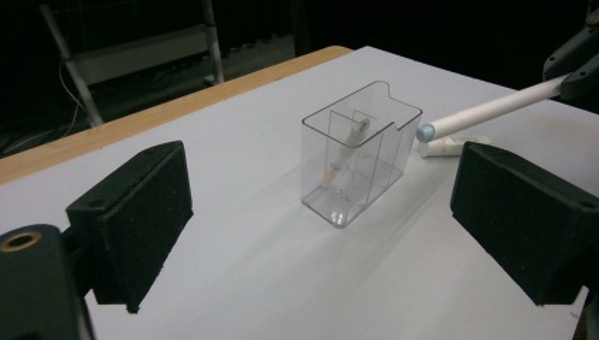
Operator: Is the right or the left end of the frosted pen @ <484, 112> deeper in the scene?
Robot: The right end
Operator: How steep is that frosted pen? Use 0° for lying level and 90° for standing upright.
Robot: 5 degrees
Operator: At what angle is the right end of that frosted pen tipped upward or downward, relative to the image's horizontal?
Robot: 20 degrees upward
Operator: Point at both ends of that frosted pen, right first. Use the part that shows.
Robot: <569, 81> and <417, 136>
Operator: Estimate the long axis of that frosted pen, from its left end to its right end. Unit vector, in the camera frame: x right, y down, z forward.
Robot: [0.91, -0.32, 0.24]
